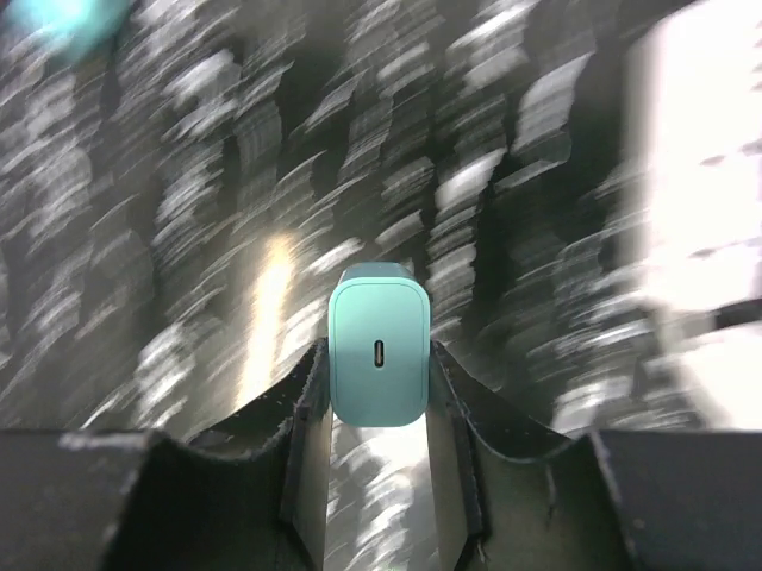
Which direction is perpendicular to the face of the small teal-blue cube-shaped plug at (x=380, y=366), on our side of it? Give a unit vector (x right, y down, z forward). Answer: (0.01, 0.17, -0.99)
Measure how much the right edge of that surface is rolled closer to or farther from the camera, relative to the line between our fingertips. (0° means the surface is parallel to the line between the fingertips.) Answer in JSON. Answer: {"direction": "farther", "degrees": 1}
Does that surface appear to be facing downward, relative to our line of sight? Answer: yes
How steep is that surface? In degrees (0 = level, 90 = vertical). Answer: 10°
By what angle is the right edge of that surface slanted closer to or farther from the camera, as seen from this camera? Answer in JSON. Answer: {"direction": "none", "degrees": 0}
